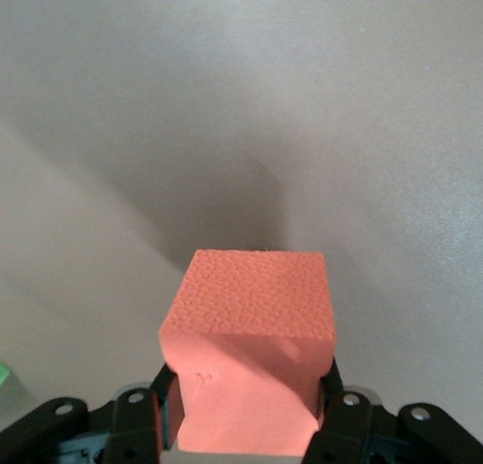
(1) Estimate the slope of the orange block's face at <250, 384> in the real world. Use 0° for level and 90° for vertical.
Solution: 4 deg
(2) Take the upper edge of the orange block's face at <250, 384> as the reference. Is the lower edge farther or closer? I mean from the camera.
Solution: farther
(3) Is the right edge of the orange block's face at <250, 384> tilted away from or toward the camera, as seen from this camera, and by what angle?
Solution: toward the camera by 8 deg
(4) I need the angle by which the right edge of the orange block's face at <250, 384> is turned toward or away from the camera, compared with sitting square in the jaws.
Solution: toward the camera by 2 deg
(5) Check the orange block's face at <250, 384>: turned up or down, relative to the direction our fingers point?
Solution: down
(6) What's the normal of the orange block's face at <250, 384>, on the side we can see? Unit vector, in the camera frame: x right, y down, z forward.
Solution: (-0.12, 0.40, -0.91)
